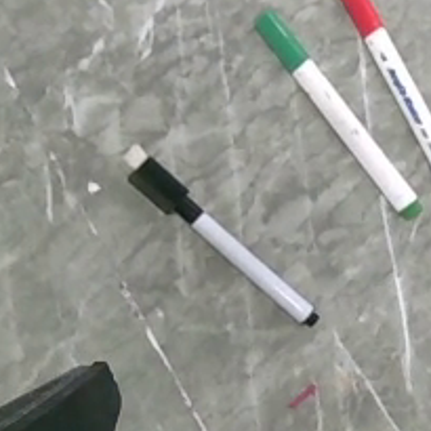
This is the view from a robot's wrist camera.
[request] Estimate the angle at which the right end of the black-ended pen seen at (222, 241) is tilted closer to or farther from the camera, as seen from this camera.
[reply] farther by 5°
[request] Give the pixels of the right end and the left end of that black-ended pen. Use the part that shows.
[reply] (315, 323) and (124, 155)
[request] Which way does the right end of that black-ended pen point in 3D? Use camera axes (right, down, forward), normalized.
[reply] (0.74, 0.67, 0.06)
